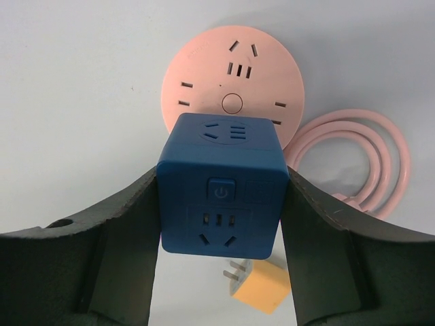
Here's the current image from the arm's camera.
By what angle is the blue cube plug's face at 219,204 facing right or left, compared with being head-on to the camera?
3° left

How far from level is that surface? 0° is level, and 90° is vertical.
10°

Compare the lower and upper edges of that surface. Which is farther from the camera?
Lower

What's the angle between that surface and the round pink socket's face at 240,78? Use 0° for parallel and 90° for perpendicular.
10°

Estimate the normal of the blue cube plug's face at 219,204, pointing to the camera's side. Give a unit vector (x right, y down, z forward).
x=-0.06, y=0.43, z=-0.90

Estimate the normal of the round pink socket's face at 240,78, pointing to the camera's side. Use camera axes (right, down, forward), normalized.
x=-0.03, y=0.26, z=-0.96

